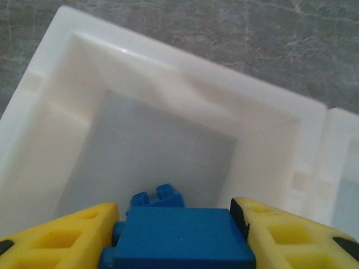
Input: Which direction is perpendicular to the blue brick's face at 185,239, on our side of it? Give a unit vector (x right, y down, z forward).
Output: x=0.07, y=-0.98, z=-0.19
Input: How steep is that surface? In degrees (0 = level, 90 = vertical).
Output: 70 degrees
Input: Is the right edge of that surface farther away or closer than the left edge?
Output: Farther away
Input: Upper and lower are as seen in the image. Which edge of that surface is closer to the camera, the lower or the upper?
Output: The lower edge
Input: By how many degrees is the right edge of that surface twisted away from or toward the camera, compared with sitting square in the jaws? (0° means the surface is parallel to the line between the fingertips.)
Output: Away from the camera by 5 degrees
